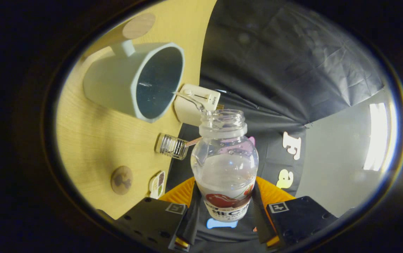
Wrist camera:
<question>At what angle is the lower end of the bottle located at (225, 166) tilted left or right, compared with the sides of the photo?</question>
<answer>right by 3°</answer>
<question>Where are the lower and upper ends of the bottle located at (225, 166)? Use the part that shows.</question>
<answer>(229, 222) and (222, 109)</answer>
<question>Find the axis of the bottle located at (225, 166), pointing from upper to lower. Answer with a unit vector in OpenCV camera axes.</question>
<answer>(0.04, 1.00, -0.01)</answer>
